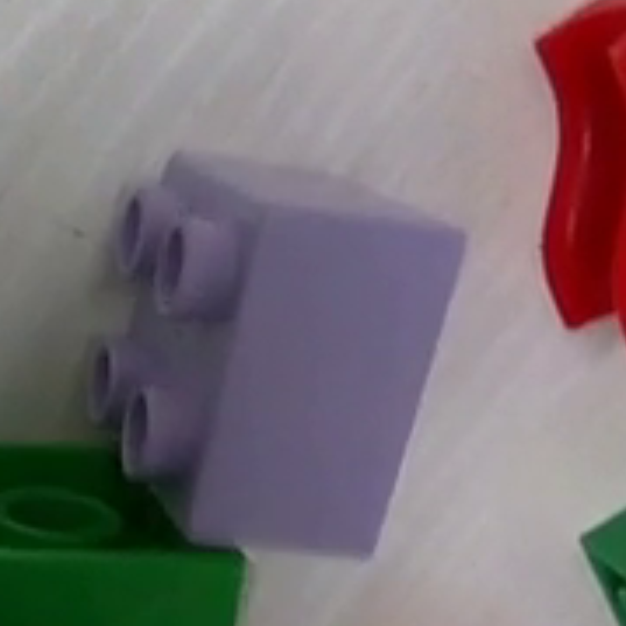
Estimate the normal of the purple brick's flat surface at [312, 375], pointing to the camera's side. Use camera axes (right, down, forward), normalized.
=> (0.33, 0.24, -0.91)
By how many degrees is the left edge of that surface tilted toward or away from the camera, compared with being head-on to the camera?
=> toward by 20 degrees
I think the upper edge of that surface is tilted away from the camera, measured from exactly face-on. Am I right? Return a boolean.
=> false
